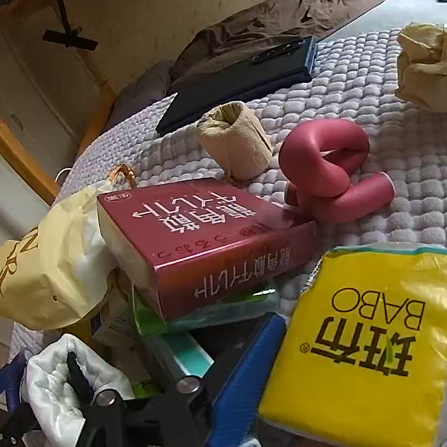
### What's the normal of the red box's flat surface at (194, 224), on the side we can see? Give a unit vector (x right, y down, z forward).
(0.07, -0.91, -0.41)

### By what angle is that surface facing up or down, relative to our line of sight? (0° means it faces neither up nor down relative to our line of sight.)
66 degrees up

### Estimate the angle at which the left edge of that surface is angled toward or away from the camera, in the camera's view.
4 degrees toward the camera

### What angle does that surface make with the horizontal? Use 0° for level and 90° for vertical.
46 degrees

